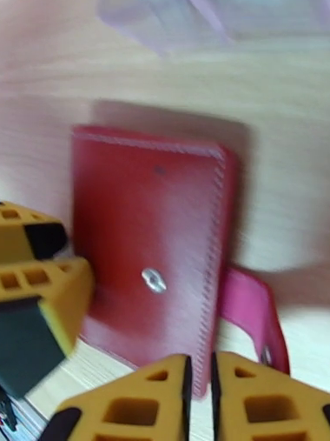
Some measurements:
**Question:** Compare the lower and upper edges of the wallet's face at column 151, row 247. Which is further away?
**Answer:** lower

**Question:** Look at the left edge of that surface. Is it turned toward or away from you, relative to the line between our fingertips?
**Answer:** away

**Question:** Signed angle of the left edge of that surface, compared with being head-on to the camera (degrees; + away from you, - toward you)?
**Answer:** 42

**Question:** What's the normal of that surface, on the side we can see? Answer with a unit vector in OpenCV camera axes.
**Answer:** x=-0.61, y=0.20, z=-0.76

